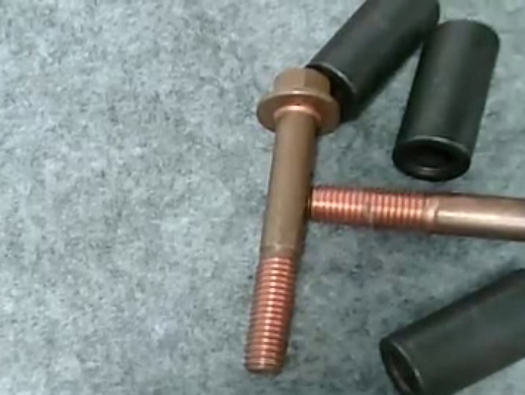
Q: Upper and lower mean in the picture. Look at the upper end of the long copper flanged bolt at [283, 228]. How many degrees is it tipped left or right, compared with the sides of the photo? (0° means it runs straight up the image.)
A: right by 8°
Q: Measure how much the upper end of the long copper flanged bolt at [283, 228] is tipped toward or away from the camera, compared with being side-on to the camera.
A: away by 21°
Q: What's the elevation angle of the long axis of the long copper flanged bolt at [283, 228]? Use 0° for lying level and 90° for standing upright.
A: 5°
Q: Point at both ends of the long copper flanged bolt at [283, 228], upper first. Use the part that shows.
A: [306, 68] and [263, 373]
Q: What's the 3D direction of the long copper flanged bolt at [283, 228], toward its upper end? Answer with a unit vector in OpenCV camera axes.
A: x=0.12, y=-0.91, z=0.39
